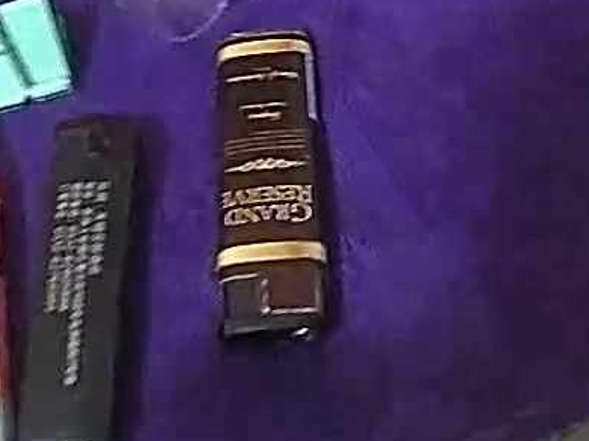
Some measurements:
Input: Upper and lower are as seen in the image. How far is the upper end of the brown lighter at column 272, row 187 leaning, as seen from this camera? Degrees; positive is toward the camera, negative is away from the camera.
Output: -32
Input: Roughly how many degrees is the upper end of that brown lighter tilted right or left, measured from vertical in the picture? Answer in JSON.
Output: {"direction": "left", "degrees": 1}
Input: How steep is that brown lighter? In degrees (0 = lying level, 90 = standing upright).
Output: 1 deg
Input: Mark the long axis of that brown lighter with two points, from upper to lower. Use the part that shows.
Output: column 269, row 33 and column 275, row 341
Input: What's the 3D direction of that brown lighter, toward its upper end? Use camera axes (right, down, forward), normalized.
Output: x=-0.03, y=-0.87, z=0.48
